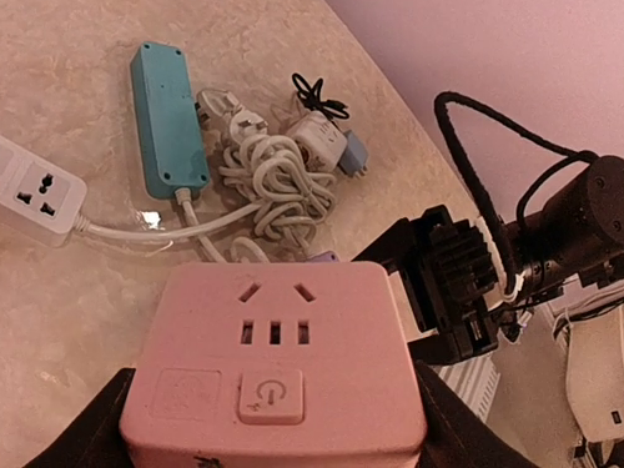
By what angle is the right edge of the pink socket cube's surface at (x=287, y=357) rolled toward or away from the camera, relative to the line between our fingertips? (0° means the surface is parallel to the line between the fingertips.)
0 degrees.
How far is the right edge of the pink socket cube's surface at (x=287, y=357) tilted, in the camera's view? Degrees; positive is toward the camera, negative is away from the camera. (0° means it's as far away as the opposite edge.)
-1
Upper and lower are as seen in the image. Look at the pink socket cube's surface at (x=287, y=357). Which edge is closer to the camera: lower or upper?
The lower edge.
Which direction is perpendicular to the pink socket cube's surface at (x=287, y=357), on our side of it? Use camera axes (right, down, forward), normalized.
[0.04, -0.80, -0.60]
